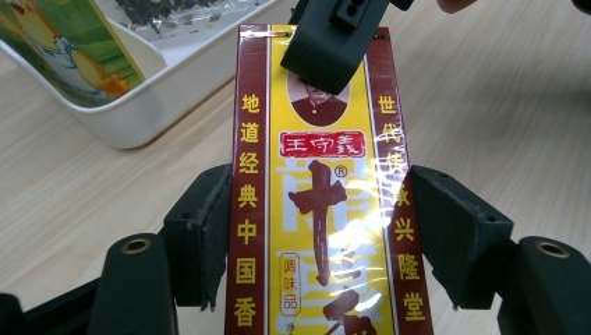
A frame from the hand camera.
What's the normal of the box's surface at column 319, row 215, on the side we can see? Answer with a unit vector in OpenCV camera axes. (0.07, -0.36, -0.93)
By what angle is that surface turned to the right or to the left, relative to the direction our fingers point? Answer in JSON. {"direction": "right", "degrees": 5}
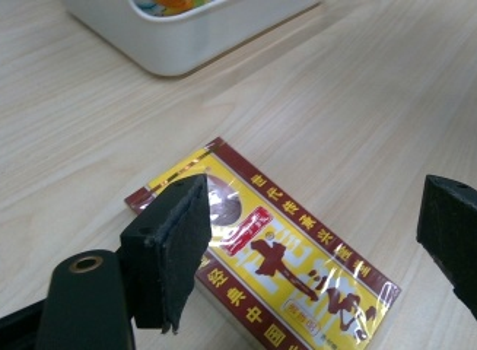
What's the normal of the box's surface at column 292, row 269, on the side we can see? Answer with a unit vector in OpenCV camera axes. (0.04, -0.56, -0.83)
